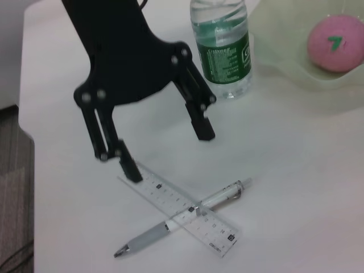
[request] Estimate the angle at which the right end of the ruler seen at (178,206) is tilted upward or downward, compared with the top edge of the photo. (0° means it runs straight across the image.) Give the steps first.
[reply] Ends: right (232,247); left (126,167)
Result: Downward by 37 degrees.
